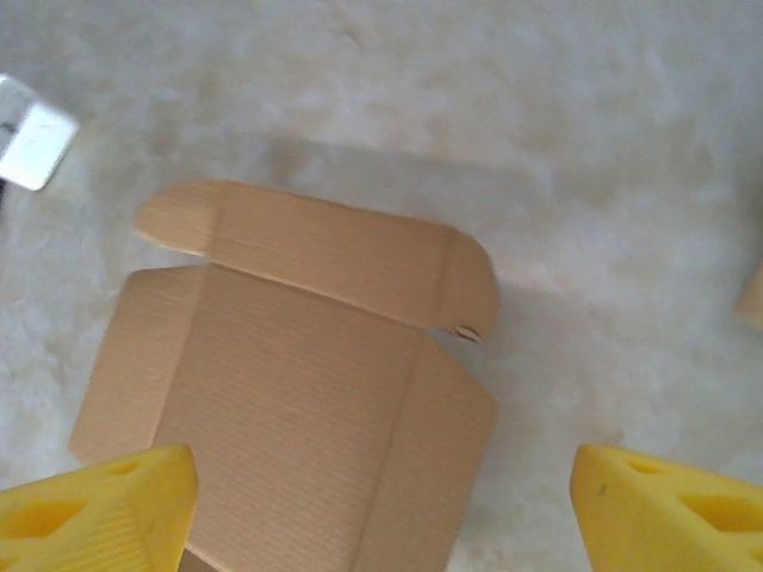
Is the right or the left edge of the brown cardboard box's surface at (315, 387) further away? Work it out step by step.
Normal (right, down, forward): x=-0.39, y=-0.14, z=-0.91
Result: left
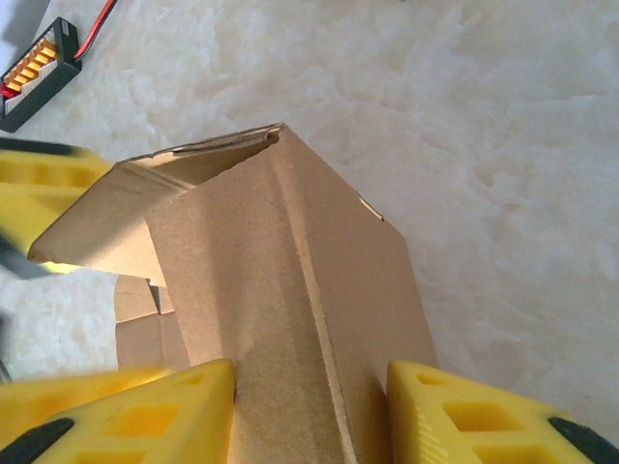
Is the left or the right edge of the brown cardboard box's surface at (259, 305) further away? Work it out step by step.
Normal (right, down, forward): x=-0.50, y=-0.06, z=-0.87
Result: left
